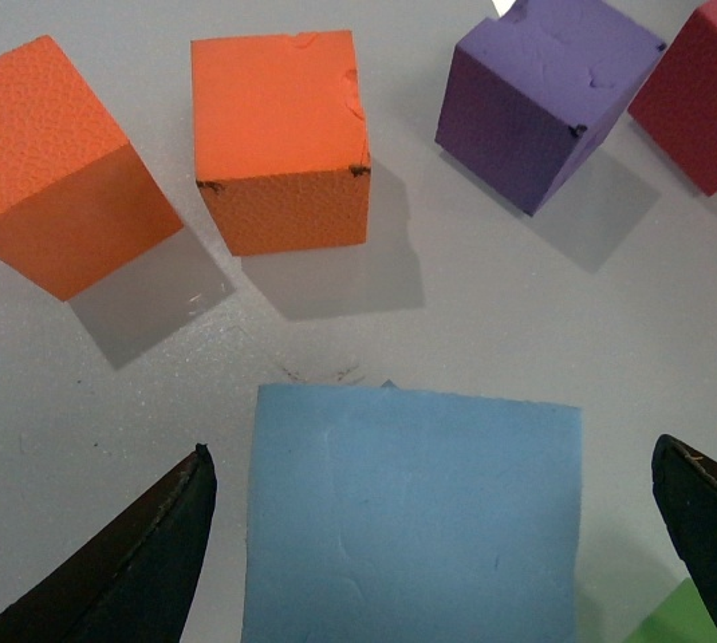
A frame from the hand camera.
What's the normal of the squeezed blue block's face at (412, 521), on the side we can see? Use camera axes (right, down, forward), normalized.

x=0.01, y=-0.33, z=-0.95

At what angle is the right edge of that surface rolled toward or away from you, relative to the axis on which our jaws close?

Away by 1°.

